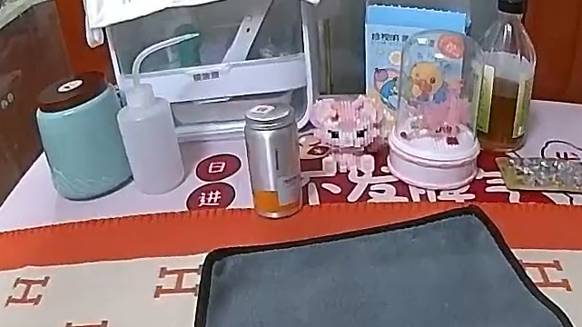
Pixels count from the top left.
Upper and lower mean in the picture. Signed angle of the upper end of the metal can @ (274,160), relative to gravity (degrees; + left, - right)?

-2

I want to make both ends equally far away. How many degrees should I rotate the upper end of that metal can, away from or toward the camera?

Turn it away from the camera by 23°.

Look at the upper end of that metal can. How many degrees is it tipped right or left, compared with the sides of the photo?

Left by 4°.

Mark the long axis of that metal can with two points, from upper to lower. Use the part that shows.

(270,102) and (279,217)

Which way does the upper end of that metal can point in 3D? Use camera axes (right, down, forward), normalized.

[-0.06, -0.92, -0.39]

